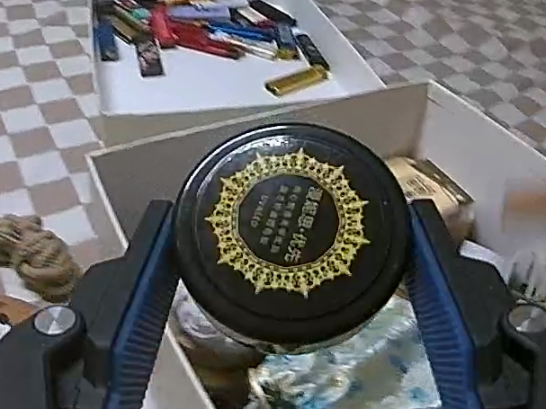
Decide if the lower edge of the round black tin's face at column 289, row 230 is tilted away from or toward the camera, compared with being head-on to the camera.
toward the camera
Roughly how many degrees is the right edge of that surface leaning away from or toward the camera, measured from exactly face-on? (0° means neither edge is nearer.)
4 degrees away from the camera
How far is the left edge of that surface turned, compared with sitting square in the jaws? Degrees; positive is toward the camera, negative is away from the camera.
2
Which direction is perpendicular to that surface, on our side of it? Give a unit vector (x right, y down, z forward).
[0.03, -0.39, -0.92]
